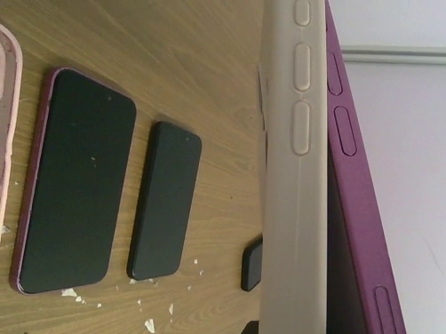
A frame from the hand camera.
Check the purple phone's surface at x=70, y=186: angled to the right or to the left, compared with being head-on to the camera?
right
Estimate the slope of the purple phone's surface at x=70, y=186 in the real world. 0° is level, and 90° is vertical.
2°
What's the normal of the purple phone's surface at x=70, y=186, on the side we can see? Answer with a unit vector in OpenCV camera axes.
(0.85, 0.13, -0.51)
